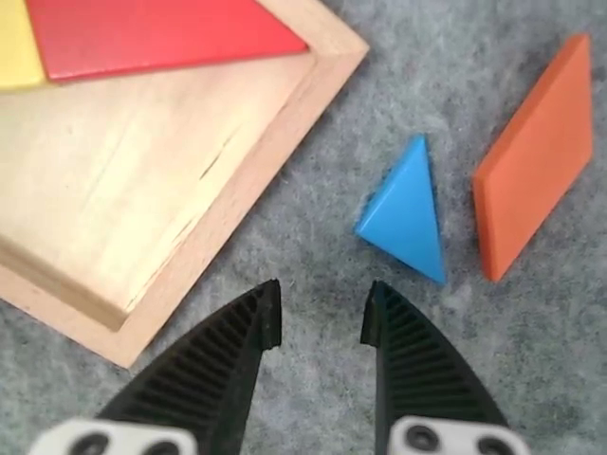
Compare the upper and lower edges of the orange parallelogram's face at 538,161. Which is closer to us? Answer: upper
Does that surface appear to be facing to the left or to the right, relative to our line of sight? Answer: right
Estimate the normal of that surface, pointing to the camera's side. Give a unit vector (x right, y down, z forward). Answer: x=0.11, y=0.28, z=-0.95
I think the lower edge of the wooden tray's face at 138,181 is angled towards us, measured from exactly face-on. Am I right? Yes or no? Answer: no
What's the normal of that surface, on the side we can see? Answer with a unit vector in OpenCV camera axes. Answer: x=0.05, y=0.27, z=-0.96
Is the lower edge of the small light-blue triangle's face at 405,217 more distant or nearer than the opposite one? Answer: more distant
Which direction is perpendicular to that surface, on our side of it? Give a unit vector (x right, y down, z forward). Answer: x=0.03, y=0.28, z=-0.96
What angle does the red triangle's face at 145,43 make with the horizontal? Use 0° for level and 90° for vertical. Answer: 1 deg
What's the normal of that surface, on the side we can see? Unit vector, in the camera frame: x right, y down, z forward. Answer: x=0.06, y=0.28, z=-0.96
